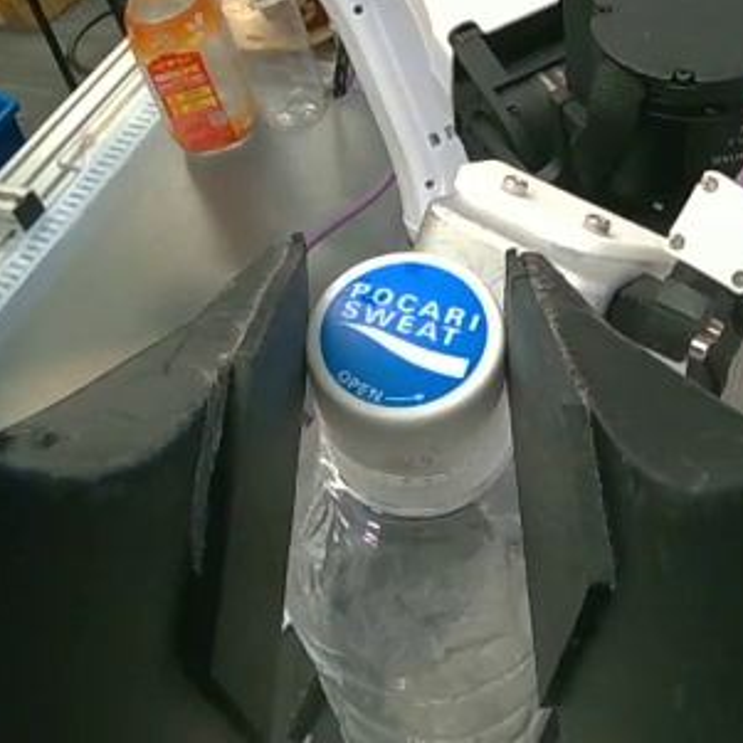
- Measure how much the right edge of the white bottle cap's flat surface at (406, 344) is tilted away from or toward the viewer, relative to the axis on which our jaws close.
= 3° toward
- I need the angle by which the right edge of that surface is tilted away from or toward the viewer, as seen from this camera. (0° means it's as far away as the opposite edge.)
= 4° toward
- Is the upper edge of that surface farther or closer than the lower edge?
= farther
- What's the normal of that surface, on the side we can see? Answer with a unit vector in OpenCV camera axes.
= x=-0.09, y=-0.45, z=-0.89
